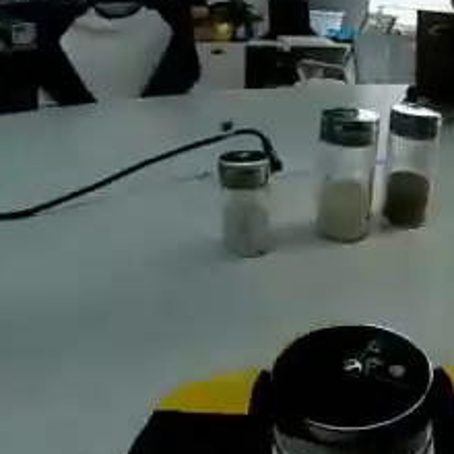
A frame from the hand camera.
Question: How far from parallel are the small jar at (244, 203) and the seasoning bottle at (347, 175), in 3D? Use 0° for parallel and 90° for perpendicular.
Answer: 3°

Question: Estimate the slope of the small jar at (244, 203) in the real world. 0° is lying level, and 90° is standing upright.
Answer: 88°

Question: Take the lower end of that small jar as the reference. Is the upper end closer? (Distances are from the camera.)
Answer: yes

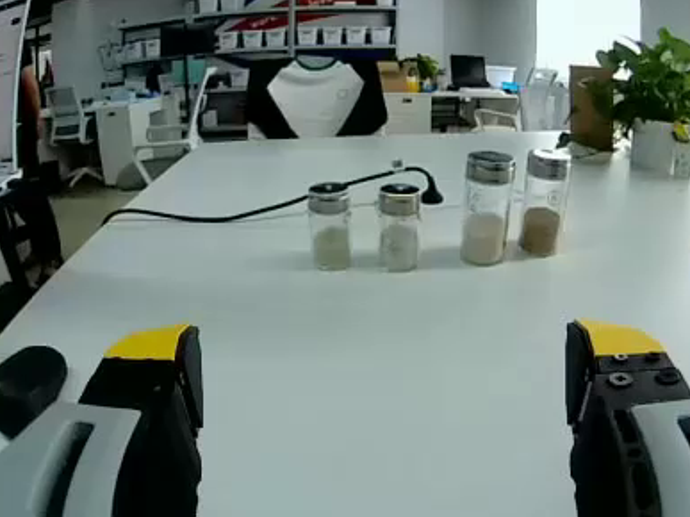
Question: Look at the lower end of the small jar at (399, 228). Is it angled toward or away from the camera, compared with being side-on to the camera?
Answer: away from the camera

